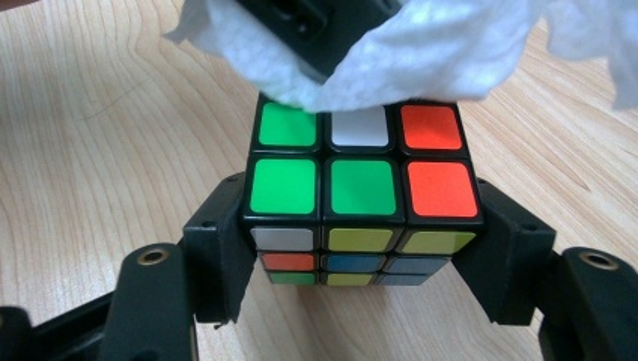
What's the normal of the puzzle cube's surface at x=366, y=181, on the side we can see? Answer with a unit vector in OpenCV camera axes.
[0.00, -0.49, -0.87]

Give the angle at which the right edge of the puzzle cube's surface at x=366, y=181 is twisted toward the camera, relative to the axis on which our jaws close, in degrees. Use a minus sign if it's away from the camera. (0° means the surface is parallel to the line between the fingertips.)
0

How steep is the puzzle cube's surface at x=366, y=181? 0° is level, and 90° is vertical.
5 deg

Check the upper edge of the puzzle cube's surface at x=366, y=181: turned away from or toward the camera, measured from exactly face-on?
Away

